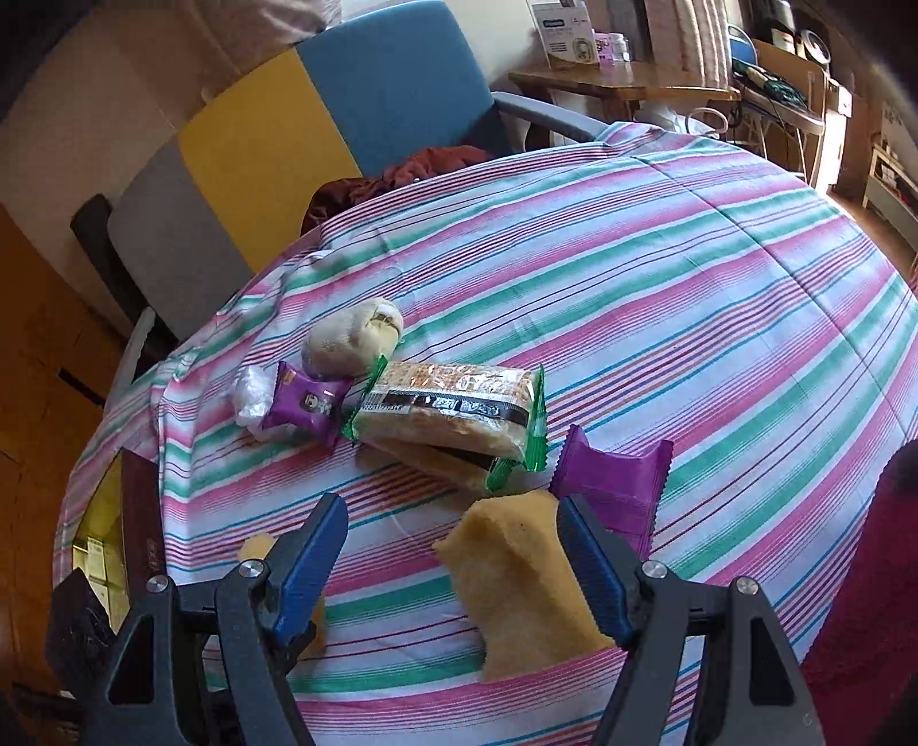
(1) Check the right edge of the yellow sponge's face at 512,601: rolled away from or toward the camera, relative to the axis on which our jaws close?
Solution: Toward
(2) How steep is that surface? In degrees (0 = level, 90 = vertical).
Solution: 29°
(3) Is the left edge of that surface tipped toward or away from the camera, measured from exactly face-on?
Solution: Away
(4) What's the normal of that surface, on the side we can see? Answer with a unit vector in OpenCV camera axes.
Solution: (-0.63, -0.21, -0.75)
